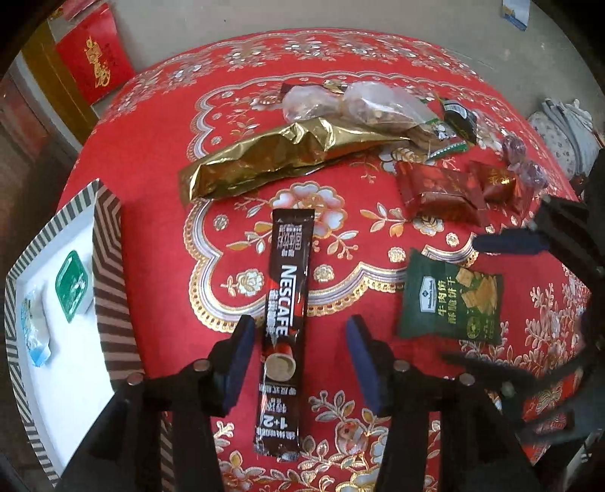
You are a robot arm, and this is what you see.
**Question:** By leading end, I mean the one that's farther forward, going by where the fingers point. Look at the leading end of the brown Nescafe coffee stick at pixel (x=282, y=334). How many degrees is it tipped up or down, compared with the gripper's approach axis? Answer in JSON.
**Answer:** {"direction": "up", "degrees": 55}

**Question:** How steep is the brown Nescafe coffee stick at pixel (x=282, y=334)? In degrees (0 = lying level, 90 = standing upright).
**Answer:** 0°

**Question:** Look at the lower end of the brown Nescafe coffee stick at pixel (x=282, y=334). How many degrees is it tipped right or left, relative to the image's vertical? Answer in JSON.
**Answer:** {"direction": "left", "degrees": 4}

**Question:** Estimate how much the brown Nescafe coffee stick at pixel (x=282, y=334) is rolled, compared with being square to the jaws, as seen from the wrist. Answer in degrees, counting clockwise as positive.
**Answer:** 5

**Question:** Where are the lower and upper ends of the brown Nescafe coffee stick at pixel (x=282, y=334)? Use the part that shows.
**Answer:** (x=274, y=459) and (x=293, y=207)

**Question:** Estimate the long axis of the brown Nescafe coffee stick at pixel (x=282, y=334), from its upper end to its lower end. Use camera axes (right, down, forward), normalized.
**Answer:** x=-0.06, y=0.92, z=-0.40

